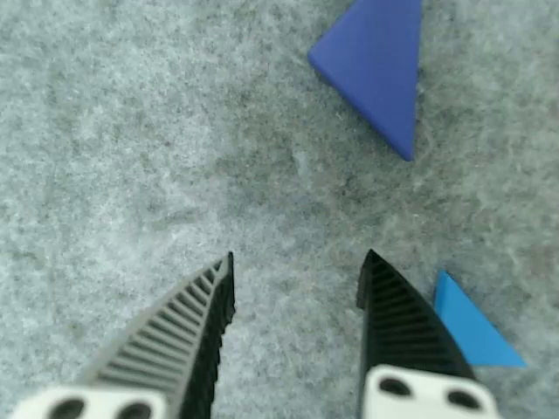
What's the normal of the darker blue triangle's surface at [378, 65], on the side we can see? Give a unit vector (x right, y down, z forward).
x=-0.02, y=0.22, z=-0.97

